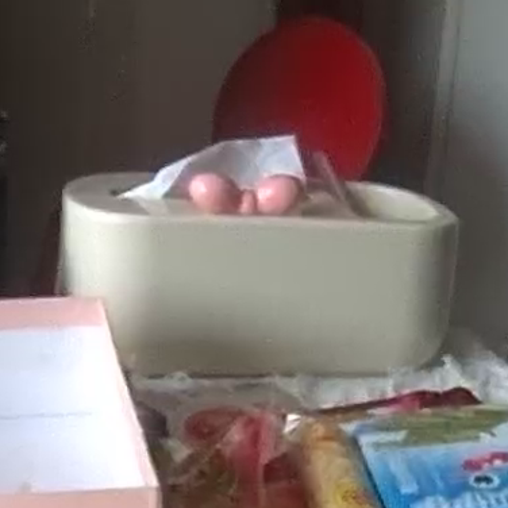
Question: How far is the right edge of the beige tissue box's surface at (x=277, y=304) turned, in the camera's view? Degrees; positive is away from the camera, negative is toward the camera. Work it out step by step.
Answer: Normal (right, down, forward): [0.21, 0.28, -0.94]
Result: 14

